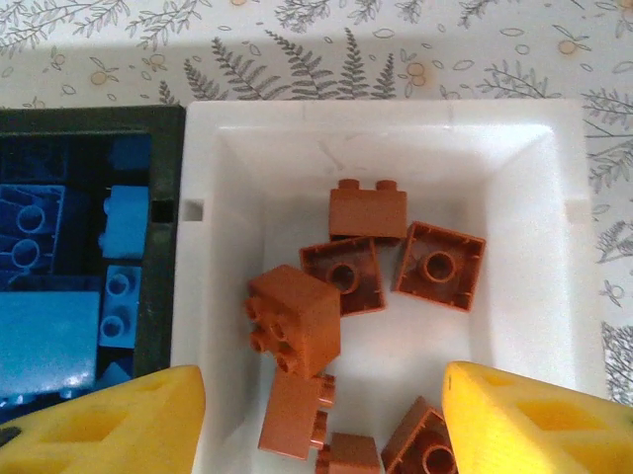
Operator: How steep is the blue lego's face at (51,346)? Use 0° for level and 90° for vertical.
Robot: 32 degrees.
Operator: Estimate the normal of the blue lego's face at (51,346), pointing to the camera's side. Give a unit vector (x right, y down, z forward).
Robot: [0.43, 0.06, -0.90]
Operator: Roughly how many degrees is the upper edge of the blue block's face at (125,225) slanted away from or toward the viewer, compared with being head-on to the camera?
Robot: 12 degrees away.
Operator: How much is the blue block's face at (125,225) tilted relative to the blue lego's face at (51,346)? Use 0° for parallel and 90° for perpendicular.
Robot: 34 degrees.
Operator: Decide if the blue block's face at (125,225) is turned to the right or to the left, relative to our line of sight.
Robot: Left.
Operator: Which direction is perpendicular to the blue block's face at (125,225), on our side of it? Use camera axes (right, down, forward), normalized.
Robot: [-0.10, -0.16, -0.98]
